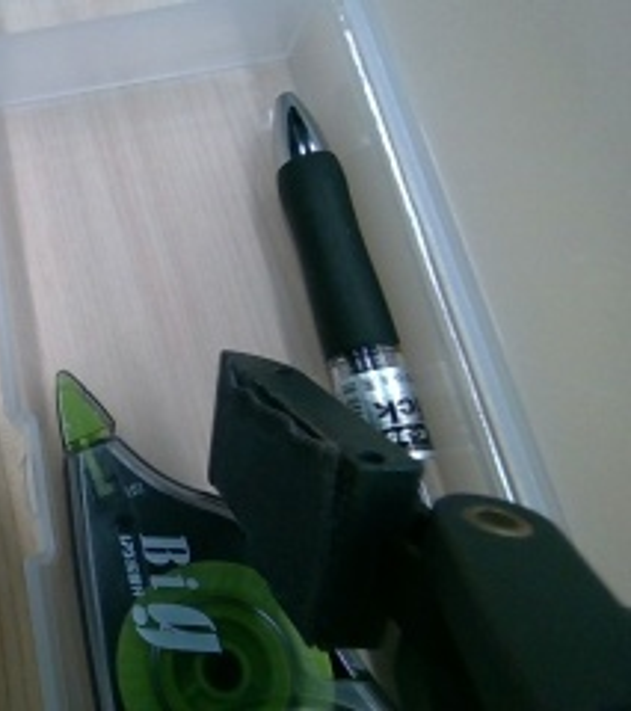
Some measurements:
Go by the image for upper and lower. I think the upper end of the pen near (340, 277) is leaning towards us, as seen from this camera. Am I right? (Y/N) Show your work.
Ends: upper (282, 94); lower (397, 463)
Axis, lower to upper (right, down, forward): (-0.25, -0.95, 0.20)
Result: N
